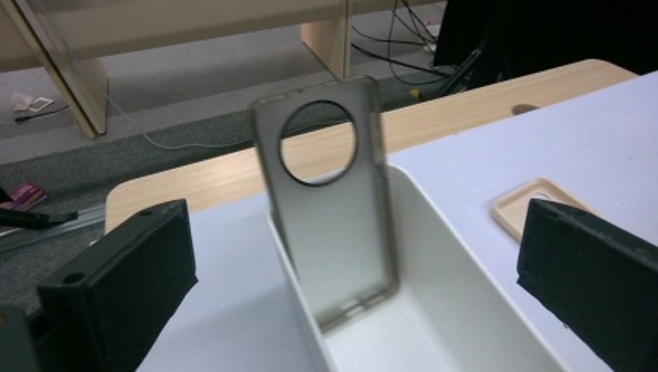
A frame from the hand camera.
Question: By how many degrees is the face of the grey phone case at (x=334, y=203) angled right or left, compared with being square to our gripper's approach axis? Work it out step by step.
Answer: Normal (right, down, forward): (0.51, 0.24, -0.83)
Fingers: (0.00, -0.30, 0.95)
Result: right by 31 degrees

